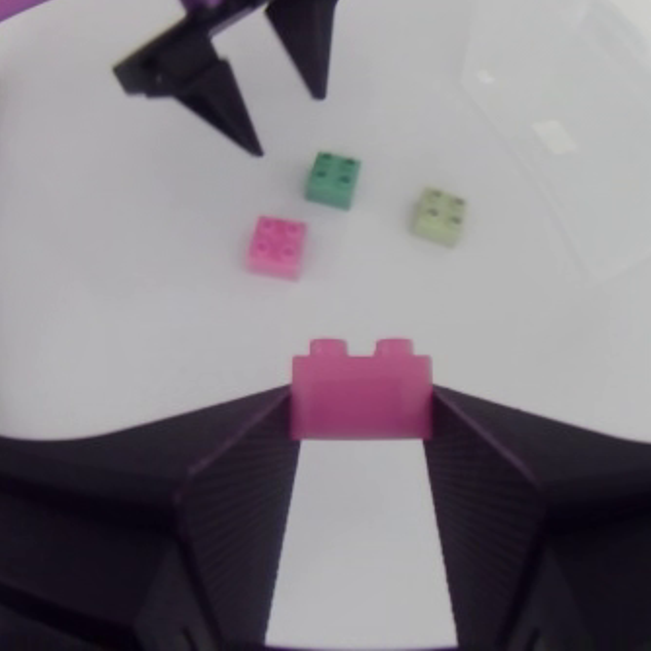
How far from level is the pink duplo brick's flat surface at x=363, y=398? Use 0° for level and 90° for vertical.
18°
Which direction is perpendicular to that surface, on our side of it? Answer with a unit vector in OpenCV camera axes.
(-0.10, -0.07, -0.99)
